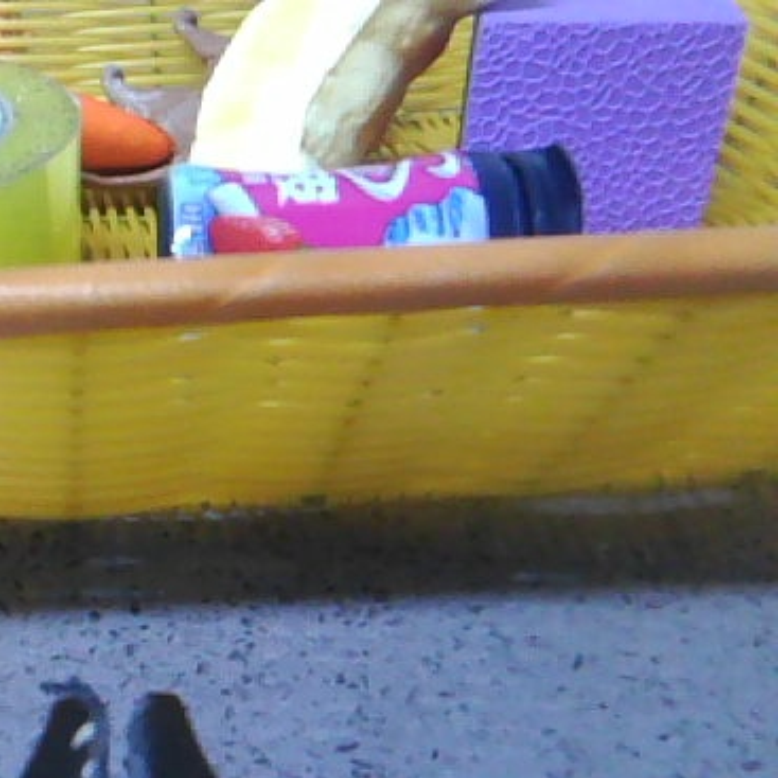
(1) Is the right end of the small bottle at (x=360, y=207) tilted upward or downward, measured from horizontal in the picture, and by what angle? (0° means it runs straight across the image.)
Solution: up by 4 deg
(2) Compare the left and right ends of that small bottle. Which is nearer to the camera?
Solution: left
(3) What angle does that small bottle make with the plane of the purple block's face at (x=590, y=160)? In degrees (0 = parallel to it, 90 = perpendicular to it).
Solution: 15 deg
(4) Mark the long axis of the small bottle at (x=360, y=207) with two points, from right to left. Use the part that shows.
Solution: (x=583, y=191) and (x=158, y=221)
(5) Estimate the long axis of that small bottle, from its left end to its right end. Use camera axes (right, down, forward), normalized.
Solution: (0.97, -0.05, 0.22)
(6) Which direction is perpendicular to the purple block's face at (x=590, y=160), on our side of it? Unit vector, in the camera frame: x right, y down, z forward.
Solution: (-0.04, 0.49, -0.87)
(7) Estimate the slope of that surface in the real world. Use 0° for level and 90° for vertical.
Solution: 87 deg
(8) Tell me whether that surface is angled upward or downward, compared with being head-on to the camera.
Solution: down
